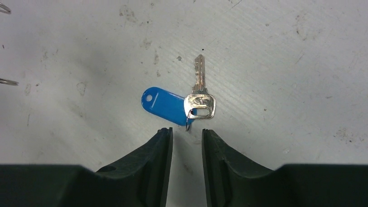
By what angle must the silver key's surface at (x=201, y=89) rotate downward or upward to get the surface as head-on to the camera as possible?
turn it 12 degrees down
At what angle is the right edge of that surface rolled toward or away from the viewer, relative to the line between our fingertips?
3 degrees toward
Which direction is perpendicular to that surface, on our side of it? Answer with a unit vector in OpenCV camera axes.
[-0.08, -0.15, -0.99]
